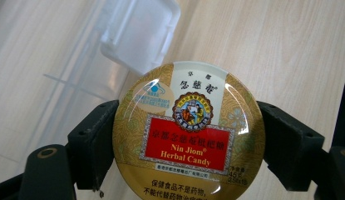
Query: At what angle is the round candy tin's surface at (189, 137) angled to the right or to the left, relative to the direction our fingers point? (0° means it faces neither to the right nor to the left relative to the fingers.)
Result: To the left by 3 deg
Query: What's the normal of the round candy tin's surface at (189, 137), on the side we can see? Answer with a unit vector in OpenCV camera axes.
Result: [-0.02, -0.07, -1.00]
